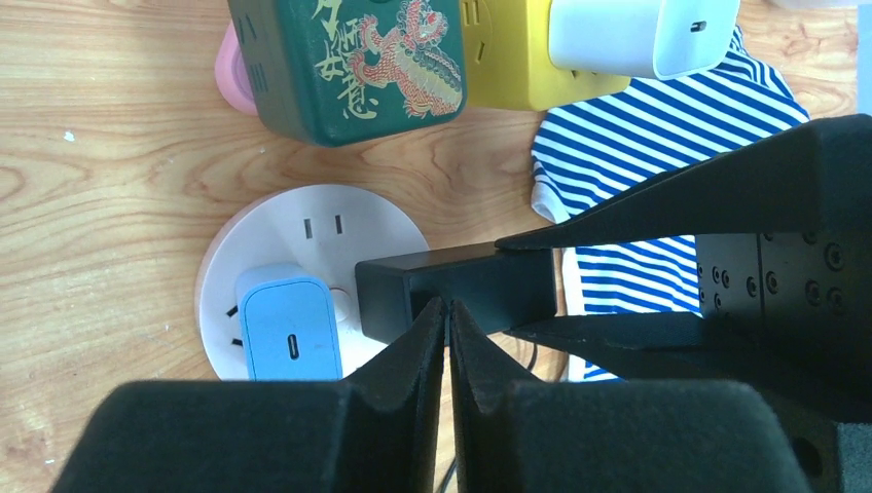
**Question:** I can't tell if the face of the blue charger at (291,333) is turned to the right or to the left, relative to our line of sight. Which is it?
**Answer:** Right

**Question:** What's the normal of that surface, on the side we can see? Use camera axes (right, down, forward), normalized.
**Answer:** x=0.47, y=0.06, z=-0.88

